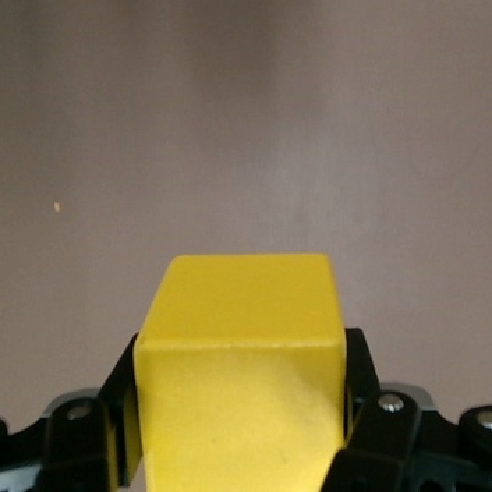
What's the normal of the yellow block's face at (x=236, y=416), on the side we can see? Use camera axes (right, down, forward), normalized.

(-0.04, 0.30, -0.95)

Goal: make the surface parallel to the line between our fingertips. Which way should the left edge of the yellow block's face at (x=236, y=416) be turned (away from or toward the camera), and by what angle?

turn it away from the camera by 1 deg

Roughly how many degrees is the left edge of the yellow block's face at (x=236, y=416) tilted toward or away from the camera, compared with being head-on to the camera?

away by 3 deg

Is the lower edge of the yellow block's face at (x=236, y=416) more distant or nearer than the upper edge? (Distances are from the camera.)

more distant

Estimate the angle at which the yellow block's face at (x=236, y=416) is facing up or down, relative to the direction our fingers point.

down by 2 deg

